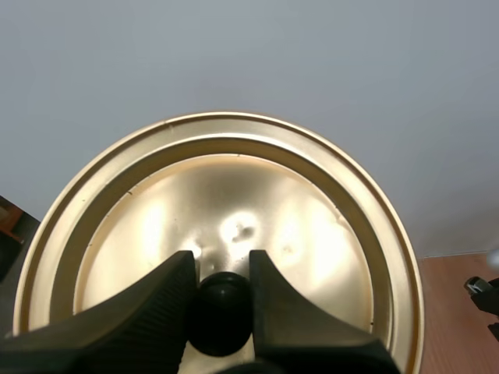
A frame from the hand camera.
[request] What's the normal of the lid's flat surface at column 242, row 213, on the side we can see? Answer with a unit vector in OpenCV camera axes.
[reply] (-0.04, -0.19, -0.98)
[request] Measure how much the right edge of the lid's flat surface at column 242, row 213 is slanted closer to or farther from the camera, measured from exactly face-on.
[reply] closer by 4°
